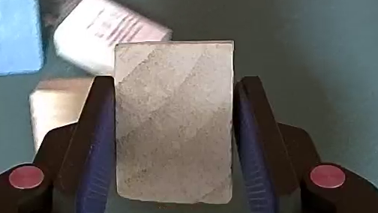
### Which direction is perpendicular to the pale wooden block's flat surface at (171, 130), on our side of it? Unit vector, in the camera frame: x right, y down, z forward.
(-0.10, 0.27, -0.96)

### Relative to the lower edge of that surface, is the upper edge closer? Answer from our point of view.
Yep.

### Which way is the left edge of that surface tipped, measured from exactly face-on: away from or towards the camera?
Away from the camera.

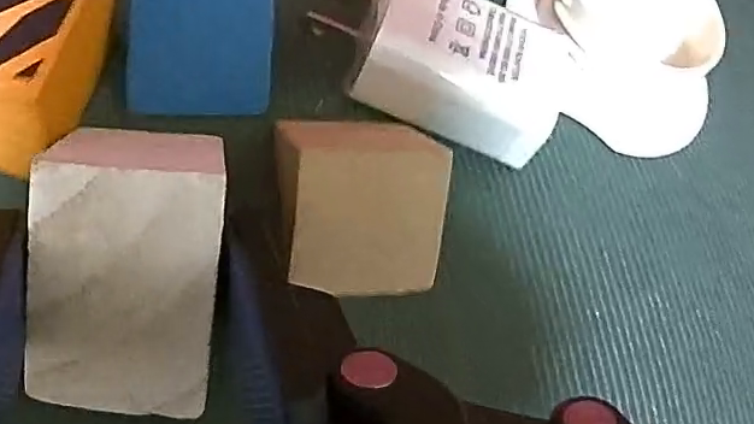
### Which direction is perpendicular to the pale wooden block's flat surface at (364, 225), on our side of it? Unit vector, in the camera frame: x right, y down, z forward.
(0.29, 0.34, -0.89)

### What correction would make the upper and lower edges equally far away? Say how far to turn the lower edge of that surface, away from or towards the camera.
Turn it towards the camera by 22 deg.

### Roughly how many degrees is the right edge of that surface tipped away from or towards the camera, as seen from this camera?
Away from the camera by 17 deg.

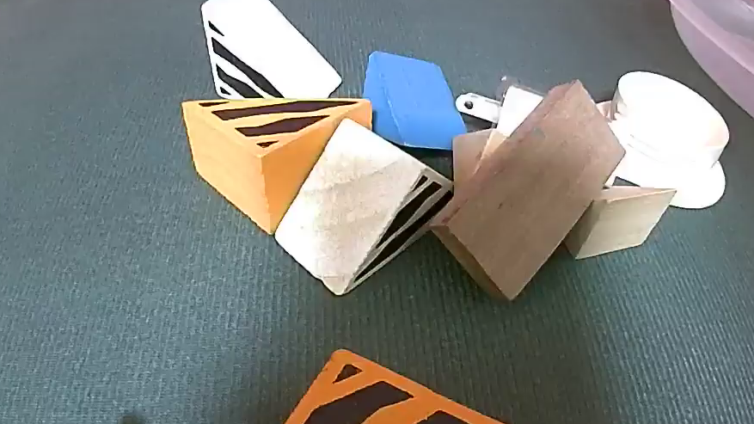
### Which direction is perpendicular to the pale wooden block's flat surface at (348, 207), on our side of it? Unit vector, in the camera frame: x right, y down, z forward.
(-0.43, -0.14, -0.89)

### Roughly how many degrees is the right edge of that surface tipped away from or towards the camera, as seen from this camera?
Towards the camera by 29 deg.

